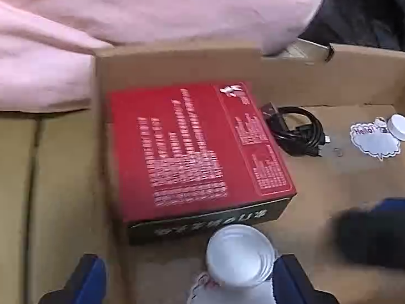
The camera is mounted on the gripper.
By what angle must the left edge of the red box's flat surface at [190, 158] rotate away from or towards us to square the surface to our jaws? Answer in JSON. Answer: {"turn": "away", "degrees": 5}
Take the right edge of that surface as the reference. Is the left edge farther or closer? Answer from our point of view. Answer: Closer
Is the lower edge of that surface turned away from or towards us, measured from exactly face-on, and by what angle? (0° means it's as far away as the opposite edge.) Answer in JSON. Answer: {"direction": "towards", "degrees": 36}
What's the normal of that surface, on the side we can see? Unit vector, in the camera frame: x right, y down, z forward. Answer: x=0.14, y=-0.60, z=-0.78
